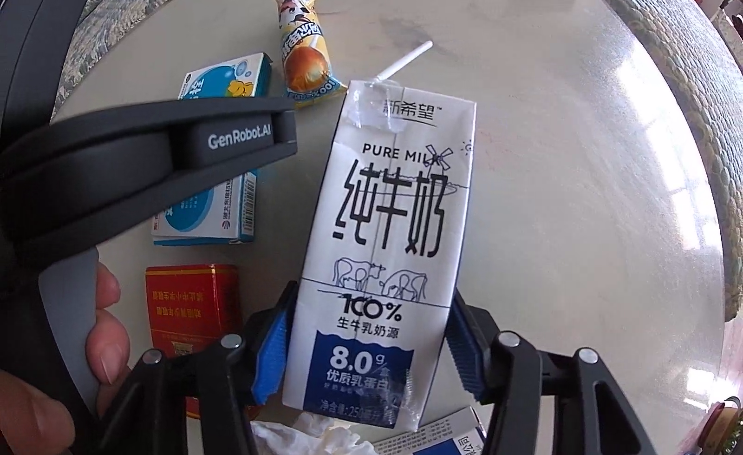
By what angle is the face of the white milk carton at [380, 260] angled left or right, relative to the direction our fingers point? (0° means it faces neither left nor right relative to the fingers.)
2 degrees left

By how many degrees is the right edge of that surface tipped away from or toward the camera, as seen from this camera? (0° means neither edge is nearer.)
0 degrees

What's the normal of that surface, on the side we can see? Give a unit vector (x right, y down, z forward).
(-0.04, -0.15, -0.99)

